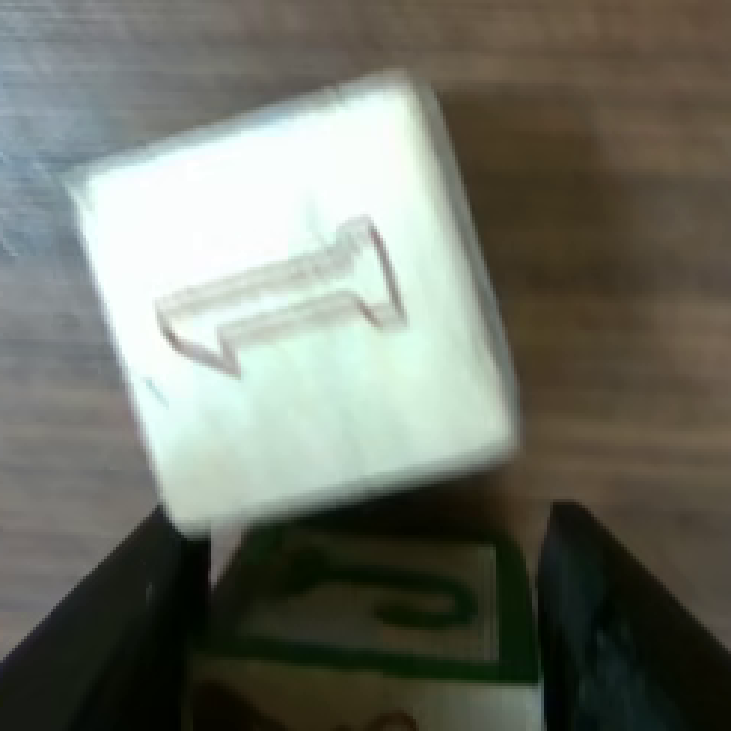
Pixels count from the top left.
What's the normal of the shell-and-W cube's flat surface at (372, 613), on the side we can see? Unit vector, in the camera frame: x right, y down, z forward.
(0.04, -0.98, -0.20)
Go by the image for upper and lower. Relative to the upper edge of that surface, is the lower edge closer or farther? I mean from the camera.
Closer.
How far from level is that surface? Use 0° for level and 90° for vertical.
88 deg.
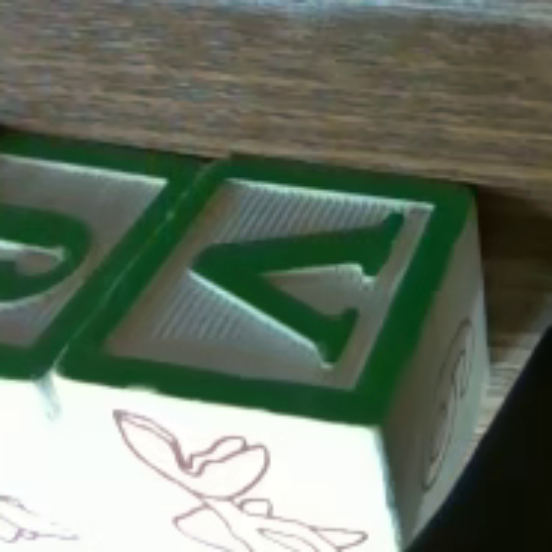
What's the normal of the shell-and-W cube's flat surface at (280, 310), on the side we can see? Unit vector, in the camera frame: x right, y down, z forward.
(-0.19, -0.65, -0.74)
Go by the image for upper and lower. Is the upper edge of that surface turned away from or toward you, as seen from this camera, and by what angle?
Away by 40 deg.
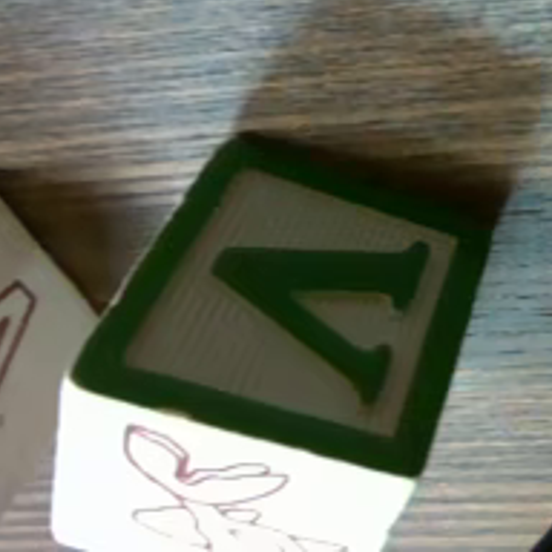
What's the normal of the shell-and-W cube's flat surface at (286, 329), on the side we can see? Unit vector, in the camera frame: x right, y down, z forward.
(-0.03, -0.39, -0.92)
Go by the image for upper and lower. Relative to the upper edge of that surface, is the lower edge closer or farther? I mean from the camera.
Closer.
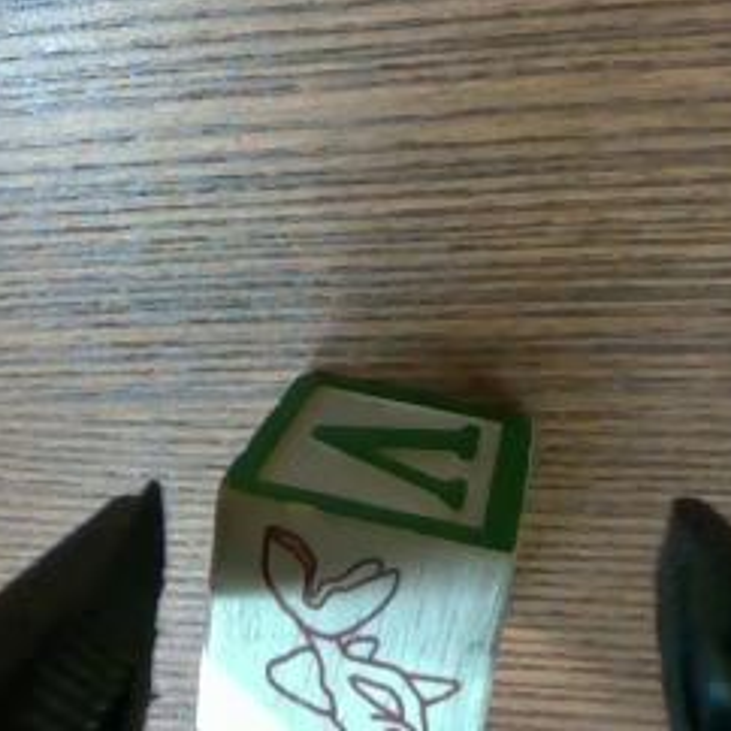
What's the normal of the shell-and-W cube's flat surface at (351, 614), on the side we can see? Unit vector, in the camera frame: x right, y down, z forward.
(-0.20, 0.30, -0.93)
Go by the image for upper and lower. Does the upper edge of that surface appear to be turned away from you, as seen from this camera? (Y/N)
N
